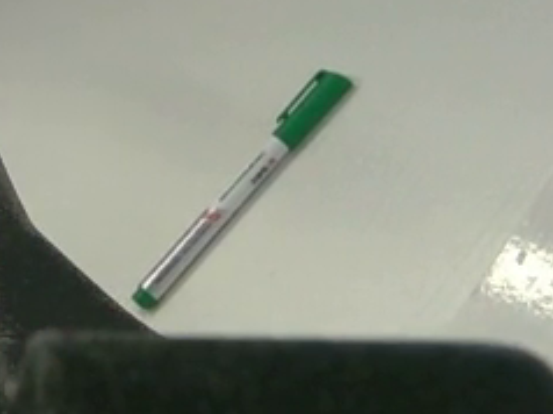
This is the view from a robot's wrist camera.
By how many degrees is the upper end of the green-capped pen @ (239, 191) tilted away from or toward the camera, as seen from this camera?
away from the camera by 5 degrees

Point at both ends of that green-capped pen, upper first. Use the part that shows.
(341, 73) and (140, 305)

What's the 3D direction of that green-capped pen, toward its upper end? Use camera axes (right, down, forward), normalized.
(0.64, -0.76, 0.09)

